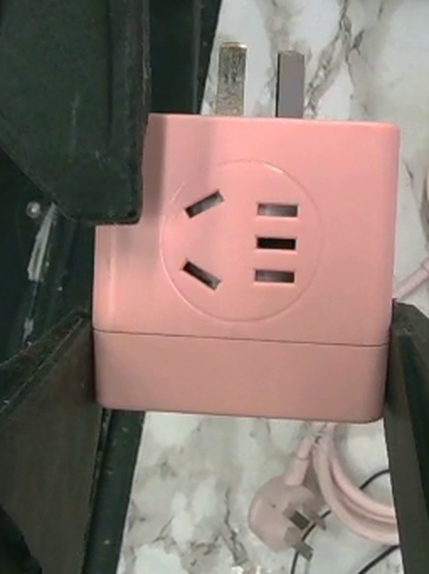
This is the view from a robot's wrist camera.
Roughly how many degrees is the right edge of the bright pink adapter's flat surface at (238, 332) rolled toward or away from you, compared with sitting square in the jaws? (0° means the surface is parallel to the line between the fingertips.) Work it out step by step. Normal (right, down, forward): x=-0.10, y=0.14, z=-0.98
Line between the fingertips: x=0.99, y=-0.01, z=-0.11
Result: 0°.
